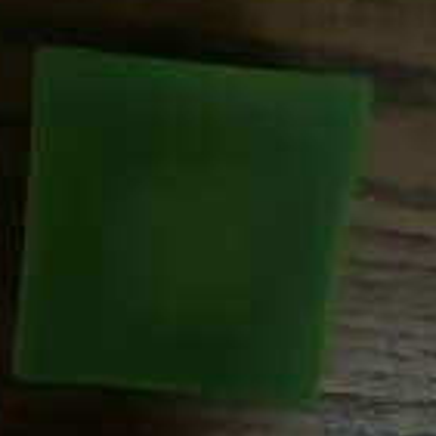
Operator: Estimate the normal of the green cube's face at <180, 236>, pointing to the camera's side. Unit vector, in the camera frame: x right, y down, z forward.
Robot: x=0.10, y=0.06, z=-0.99
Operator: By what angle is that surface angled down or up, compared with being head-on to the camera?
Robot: Down by 4°
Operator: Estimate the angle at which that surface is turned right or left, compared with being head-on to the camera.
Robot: Right by 4°
